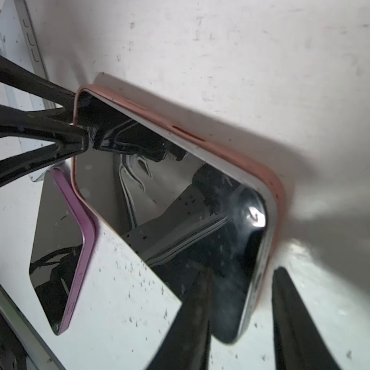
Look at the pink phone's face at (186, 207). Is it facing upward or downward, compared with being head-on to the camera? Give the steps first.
Normal (right, down, forward): x=-0.73, y=0.27, z=-0.63
Result: down

